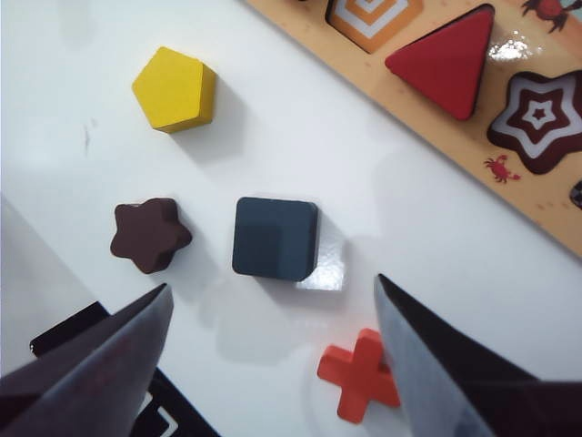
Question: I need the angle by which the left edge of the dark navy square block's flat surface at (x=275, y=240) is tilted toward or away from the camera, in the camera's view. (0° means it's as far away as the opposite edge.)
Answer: Away from the camera by 18°.

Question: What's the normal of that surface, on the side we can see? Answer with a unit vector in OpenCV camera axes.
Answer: (-0.28, 0.02, -0.96)

